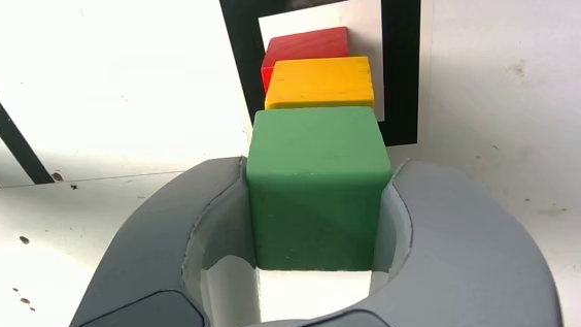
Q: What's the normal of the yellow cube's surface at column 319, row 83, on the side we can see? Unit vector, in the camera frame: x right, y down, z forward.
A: (-0.06, -0.84, -0.53)
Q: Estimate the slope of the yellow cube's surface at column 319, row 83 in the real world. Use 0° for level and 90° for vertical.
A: 87 deg
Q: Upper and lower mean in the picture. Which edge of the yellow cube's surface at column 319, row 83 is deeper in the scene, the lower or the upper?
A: the upper edge
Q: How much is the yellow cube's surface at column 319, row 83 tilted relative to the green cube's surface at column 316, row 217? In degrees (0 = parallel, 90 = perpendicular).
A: 83 deg
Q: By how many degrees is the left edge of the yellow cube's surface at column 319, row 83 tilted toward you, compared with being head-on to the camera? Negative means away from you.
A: -5
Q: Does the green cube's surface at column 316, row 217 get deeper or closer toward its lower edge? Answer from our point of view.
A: deeper
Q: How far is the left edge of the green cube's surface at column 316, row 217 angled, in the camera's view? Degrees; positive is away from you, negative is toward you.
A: 0
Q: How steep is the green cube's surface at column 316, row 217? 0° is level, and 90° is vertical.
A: 10 deg
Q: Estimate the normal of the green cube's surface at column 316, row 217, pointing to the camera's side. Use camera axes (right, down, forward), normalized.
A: (-0.05, 0.44, -0.90)
